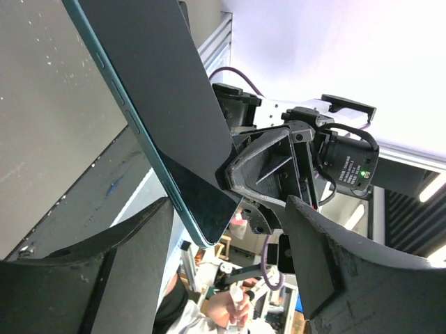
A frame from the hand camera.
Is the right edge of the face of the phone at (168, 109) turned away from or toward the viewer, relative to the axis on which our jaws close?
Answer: Away from the viewer.
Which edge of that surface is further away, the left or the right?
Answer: The right edge.
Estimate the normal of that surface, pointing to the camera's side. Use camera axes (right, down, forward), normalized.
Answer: (0.83, -0.06, -0.55)
